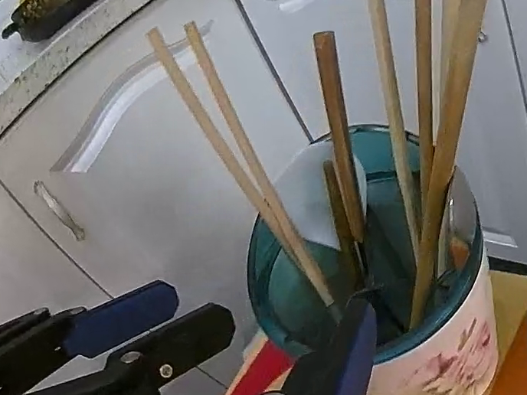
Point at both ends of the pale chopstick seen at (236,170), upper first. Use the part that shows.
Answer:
(149,31) and (336,302)
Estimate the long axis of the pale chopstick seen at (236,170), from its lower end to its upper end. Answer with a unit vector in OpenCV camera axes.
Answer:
(-0.56, -0.76, -0.33)
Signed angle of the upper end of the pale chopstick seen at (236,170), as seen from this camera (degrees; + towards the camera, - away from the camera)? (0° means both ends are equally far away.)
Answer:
17
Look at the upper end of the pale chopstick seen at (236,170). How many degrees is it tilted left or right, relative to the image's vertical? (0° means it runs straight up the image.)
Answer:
left by 35°
